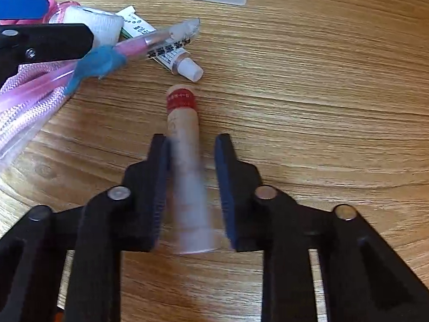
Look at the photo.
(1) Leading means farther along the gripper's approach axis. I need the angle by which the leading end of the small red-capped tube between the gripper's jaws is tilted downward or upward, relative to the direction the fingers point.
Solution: 37° upward
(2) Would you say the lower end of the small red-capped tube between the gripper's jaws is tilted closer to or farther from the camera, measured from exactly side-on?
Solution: closer to the camera
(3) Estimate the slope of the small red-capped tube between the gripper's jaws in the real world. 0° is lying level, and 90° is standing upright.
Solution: 1°
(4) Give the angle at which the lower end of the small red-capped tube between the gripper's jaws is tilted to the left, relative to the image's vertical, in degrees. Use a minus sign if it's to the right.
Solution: -5
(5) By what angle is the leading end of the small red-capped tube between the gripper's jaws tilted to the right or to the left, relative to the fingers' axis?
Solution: 6° to the left
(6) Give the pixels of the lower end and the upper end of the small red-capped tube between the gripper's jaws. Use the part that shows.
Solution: (195,253) and (181,84)
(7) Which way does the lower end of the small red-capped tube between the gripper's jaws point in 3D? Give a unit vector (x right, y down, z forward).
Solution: x=0.13, y=0.93, z=-0.34
